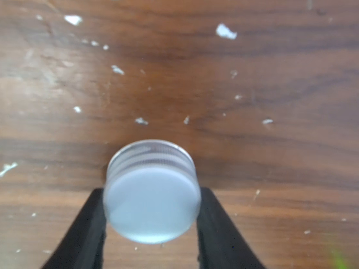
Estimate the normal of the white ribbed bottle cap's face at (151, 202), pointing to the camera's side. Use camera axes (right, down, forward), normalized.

x=0.16, y=0.46, z=-0.87

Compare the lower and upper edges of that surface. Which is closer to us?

Upper.

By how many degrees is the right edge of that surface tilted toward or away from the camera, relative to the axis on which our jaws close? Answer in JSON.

{"direction": "away", "degrees": 1}

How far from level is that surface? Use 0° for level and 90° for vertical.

11°.

